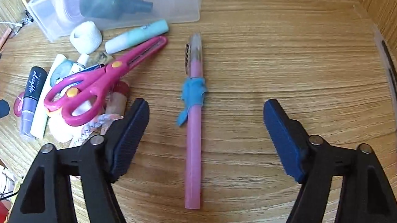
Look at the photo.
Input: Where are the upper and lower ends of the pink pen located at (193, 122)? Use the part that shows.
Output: (194, 33) and (193, 209)
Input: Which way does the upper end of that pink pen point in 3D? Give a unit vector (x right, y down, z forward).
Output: [0.00, -0.93, 0.37]
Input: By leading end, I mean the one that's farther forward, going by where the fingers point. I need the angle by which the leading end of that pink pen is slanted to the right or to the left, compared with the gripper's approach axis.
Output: left by 2°
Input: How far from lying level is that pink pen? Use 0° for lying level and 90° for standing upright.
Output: 2°
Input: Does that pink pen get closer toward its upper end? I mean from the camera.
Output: no
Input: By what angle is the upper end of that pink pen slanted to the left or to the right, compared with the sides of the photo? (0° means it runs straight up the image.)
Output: 0°
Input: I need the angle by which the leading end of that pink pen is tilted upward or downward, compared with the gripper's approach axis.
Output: up by 36°
